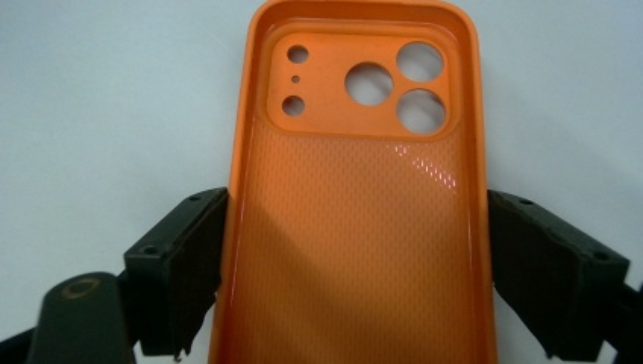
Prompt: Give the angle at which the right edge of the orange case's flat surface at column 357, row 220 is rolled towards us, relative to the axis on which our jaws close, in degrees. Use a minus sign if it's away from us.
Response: 2

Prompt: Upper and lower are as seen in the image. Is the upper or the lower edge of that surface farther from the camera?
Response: the upper edge

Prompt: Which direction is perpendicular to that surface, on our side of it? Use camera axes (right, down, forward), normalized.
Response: [-0.02, -0.26, -0.97]

